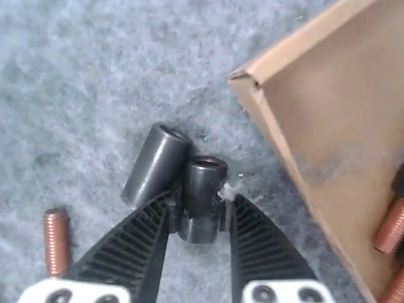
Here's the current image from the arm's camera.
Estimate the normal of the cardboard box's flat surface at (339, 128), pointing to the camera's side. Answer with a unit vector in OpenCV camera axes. (0.03, 0.23, -0.97)
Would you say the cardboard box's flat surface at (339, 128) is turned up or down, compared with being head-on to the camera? Down.
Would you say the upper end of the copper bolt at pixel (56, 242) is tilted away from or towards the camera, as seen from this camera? Towards.
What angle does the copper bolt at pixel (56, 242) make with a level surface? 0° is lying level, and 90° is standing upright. 6°.
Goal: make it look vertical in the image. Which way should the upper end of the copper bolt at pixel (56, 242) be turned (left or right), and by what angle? Turn it right by 4°.
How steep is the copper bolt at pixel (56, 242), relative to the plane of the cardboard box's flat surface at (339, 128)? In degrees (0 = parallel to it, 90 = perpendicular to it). 8°.
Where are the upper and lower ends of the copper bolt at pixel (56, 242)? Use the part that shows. (54, 208) and (59, 276)
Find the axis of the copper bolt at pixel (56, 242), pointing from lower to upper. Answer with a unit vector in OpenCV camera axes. (-0.01, -1.00, -0.09)
